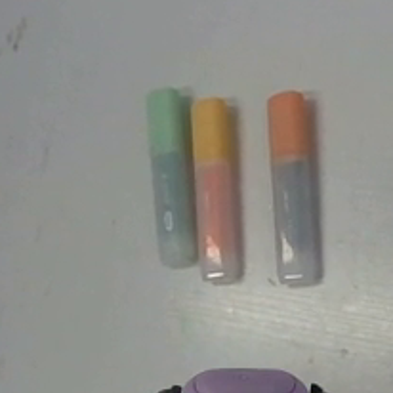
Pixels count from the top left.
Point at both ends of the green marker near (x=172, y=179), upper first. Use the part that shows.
(x=164, y=88) and (x=180, y=267)
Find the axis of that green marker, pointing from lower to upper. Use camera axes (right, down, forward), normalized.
x=-0.09, y=-0.96, z=0.27
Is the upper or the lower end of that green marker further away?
upper
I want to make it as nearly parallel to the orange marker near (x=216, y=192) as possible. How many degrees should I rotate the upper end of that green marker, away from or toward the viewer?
turn it toward the viewer by 3°
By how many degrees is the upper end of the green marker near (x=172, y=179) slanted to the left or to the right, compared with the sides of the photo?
left by 5°
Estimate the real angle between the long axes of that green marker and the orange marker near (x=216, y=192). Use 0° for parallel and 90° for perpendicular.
3°
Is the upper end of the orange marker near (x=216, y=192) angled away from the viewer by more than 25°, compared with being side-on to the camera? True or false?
false
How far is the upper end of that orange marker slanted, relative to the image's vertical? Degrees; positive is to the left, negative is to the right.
3
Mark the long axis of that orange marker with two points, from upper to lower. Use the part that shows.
(x=210, y=98) and (x=221, y=283)
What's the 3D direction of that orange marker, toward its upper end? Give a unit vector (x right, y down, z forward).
x=-0.04, y=-0.97, z=0.23
